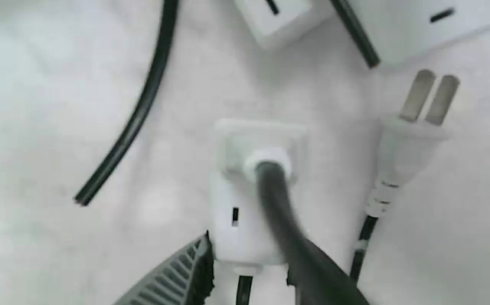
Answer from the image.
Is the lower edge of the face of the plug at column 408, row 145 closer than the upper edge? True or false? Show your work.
Normal (right, down, forward): x=-0.09, y=0.20, z=-0.97
Result: False.
